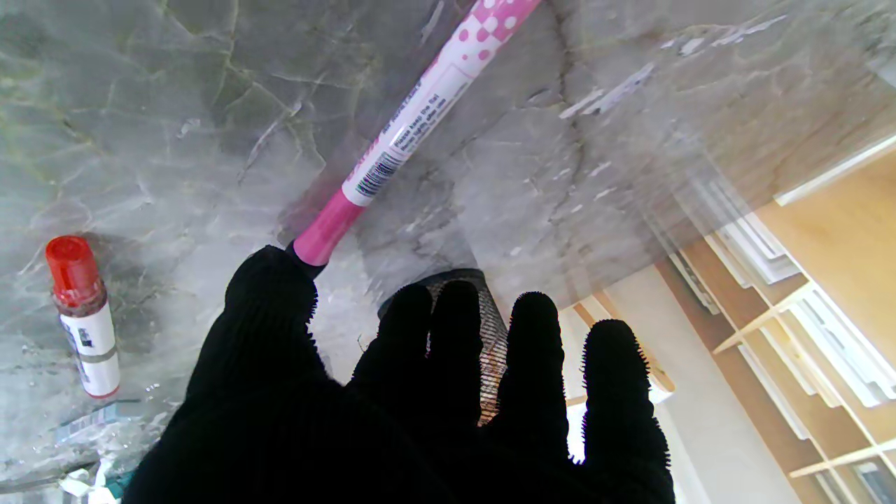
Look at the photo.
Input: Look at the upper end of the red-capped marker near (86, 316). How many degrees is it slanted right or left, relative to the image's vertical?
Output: left by 16°
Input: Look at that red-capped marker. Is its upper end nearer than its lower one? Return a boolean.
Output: true
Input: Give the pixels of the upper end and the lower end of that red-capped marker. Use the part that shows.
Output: (64, 235) and (109, 395)
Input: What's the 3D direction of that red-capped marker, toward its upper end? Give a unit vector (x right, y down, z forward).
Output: x=0.50, y=-0.58, z=-0.64
